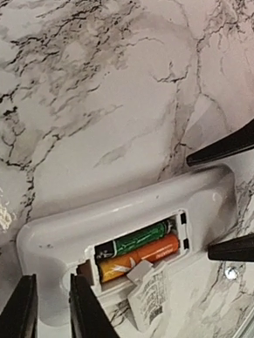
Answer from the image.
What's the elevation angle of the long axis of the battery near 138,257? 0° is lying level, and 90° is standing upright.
2°

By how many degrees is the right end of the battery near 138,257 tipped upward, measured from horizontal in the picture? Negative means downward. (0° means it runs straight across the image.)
22

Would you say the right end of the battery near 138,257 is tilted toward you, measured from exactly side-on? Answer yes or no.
no

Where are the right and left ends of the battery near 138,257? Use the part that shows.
178,239 and 97,273

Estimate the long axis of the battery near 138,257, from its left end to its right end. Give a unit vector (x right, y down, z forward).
[0.83, -0.21, 0.52]

